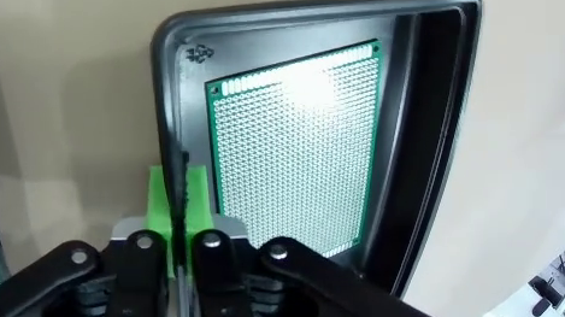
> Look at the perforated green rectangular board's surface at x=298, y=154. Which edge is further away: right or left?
The right edge
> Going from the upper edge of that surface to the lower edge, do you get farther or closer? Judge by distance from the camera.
Farther
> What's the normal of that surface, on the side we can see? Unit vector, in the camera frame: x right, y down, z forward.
(0.46, 0.50, -0.73)
